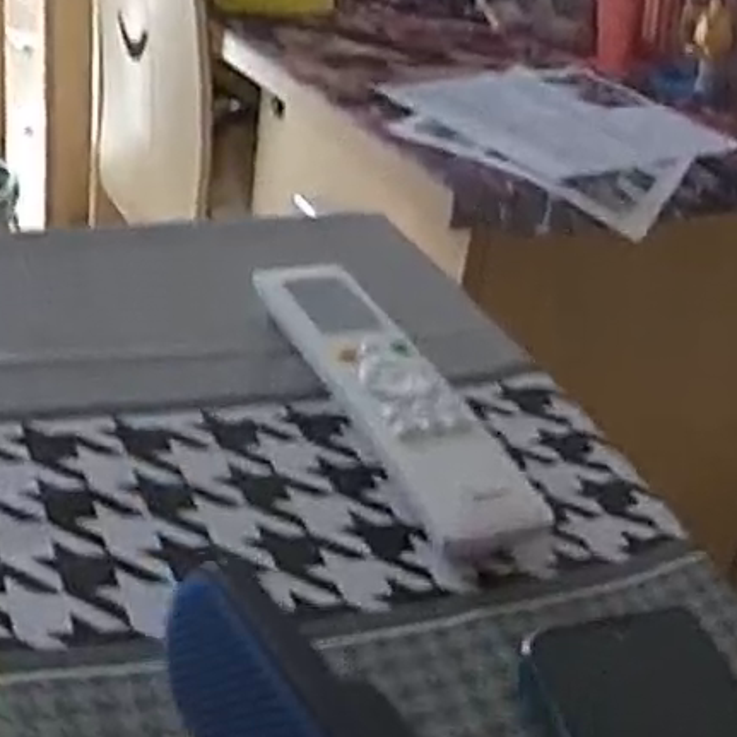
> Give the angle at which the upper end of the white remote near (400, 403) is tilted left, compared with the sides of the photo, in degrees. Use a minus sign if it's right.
38
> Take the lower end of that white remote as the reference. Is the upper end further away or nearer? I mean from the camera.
Further away
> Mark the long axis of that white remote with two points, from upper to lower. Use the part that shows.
(276, 255) and (515, 557)
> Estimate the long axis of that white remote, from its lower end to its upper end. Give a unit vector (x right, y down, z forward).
[-0.46, -0.52, 0.72]
